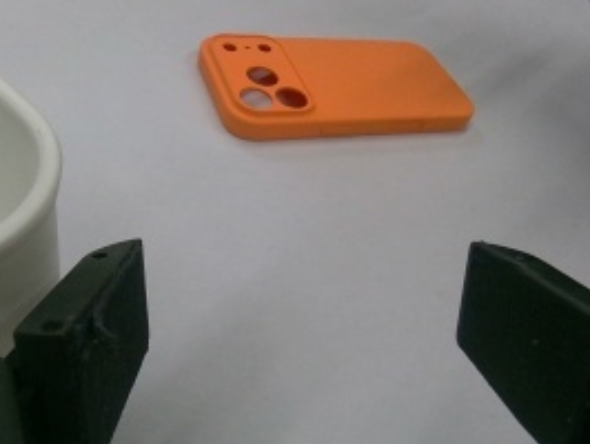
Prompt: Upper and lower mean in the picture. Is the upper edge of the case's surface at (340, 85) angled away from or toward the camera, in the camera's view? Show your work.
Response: Normal (right, down, forward): x=0.27, y=-0.63, z=-0.72
Result: Away.

